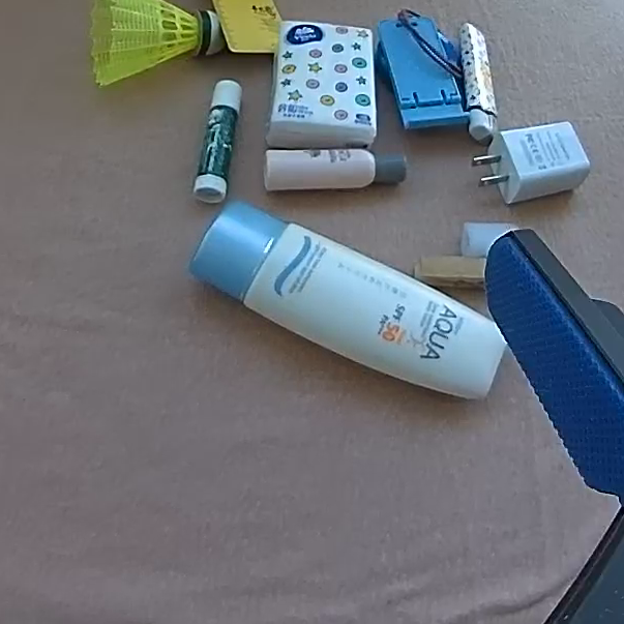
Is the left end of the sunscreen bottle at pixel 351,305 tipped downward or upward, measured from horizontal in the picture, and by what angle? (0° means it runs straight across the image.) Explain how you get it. Ends: left 206,230; right 499,372
Result: up by 26°
